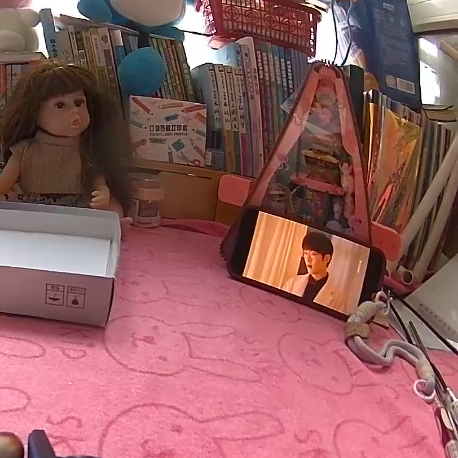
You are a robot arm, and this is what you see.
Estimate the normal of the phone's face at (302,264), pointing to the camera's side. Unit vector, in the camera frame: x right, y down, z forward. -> (-0.13, -0.29, -0.95)
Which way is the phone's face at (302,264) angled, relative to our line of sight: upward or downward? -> Upward.
